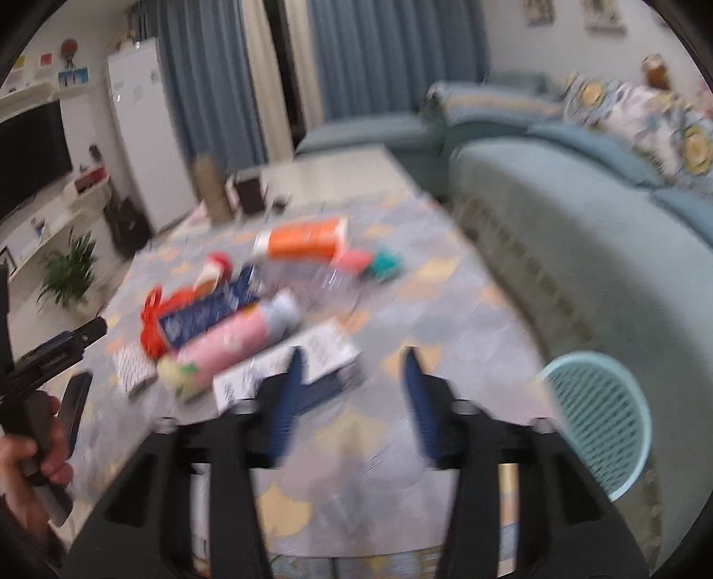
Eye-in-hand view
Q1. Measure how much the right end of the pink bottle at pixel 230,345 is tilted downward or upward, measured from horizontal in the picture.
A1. up by 32 degrees

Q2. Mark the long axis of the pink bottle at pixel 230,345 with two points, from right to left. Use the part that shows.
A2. 298,303 and 164,387

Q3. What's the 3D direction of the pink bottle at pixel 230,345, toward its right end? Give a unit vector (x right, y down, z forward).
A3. [0.73, -0.47, 0.49]

